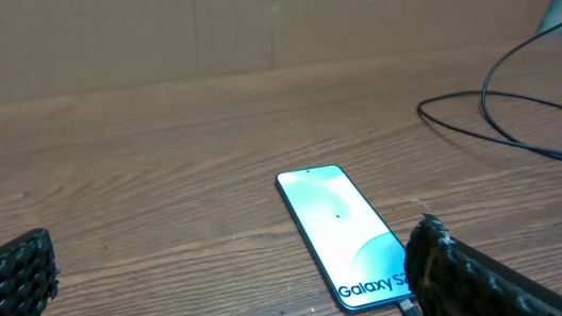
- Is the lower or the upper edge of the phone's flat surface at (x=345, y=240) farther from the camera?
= The upper edge
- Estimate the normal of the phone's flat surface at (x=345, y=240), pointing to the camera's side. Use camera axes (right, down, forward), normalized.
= x=0.06, y=-0.81, z=-0.59
